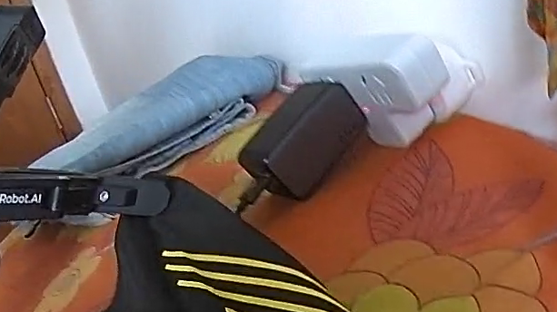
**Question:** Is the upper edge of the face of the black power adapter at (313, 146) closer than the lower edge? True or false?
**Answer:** true

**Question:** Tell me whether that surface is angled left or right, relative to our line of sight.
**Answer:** right

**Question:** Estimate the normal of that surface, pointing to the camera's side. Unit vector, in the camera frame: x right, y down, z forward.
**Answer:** (0.50, 0.13, -0.86)

